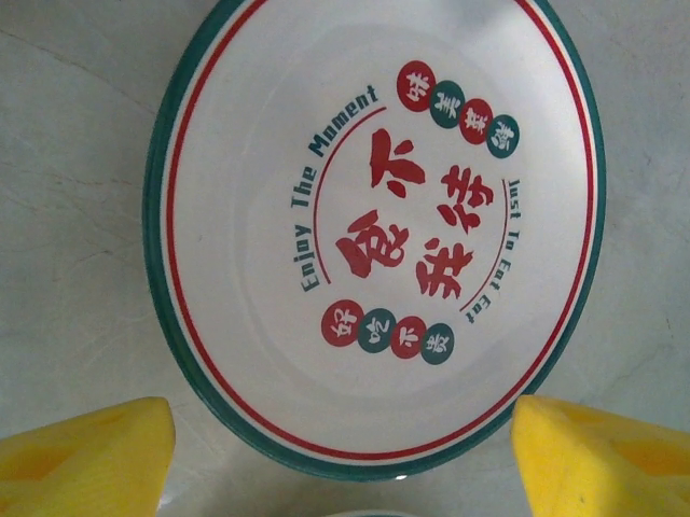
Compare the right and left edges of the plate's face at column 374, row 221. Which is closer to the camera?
left
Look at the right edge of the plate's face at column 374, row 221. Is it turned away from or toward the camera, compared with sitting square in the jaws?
away
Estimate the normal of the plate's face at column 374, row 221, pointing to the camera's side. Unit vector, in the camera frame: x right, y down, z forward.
[0.45, 0.14, -0.88]
